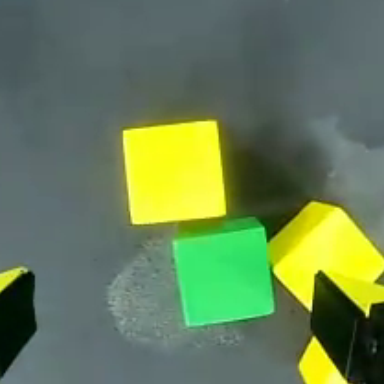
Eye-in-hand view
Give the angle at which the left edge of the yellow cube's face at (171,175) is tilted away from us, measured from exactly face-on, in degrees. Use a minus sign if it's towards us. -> 6
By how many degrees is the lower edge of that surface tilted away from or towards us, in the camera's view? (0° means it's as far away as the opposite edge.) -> away by 5°
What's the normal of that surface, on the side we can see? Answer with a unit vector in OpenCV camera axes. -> [-0.06, 0.12, -0.99]
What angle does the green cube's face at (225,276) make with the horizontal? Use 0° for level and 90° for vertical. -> 1°
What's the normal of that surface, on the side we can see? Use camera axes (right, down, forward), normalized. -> [-0.07, 0.07, -0.99]
